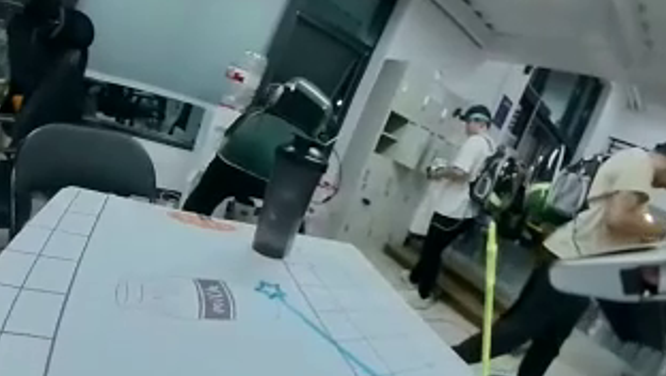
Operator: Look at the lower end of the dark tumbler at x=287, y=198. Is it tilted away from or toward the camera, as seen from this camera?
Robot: Away
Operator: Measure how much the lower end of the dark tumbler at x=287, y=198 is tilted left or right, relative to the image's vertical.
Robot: Left by 20°
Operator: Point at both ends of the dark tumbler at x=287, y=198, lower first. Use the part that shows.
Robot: x=267, y=256 and x=309, y=140
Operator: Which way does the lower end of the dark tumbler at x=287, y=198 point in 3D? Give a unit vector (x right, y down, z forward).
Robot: x=-0.37, y=0.91, z=0.20
